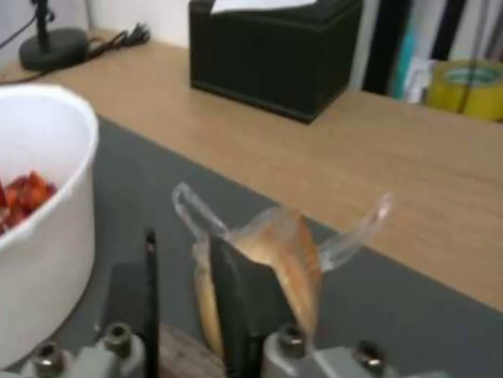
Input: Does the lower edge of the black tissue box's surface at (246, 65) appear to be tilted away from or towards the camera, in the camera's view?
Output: Away from the camera
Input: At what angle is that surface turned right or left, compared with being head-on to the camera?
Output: 34 degrees left
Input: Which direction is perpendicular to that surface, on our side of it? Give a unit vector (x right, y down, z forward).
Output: [-0.53, 0.44, -0.72]
